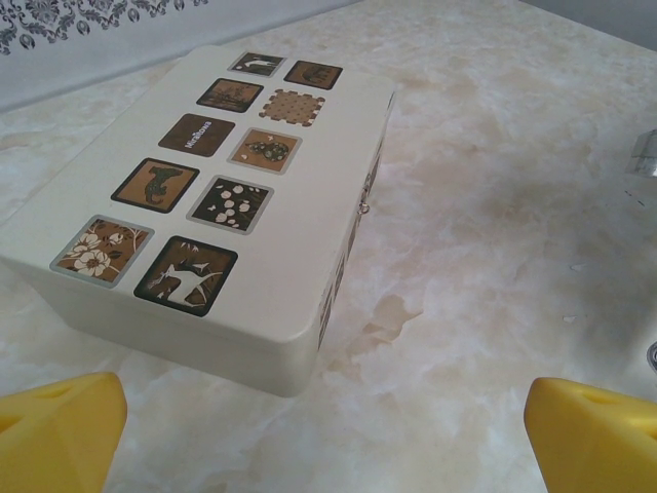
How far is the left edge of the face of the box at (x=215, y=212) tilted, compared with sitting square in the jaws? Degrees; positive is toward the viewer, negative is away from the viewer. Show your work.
Normal (right, down, forward): [0.05, -0.62, -0.78]
Line between the fingertips: [1.00, 0.01, 0.01]
Result: 2

